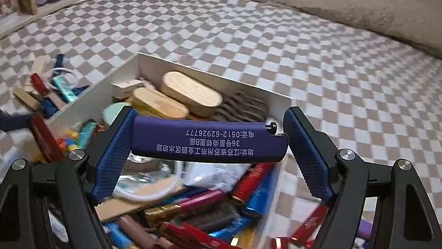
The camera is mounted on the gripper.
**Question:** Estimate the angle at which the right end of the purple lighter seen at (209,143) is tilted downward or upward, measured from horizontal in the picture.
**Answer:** Down by 3°.

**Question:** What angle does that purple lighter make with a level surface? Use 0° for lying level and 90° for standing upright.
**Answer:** 1°.

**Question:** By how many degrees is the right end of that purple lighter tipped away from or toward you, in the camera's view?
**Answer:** 0°.

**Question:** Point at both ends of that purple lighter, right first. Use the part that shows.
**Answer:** (288,143) and (131,135)

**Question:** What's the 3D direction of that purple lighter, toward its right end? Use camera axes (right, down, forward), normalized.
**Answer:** [1.00, 0.05, 0.04]

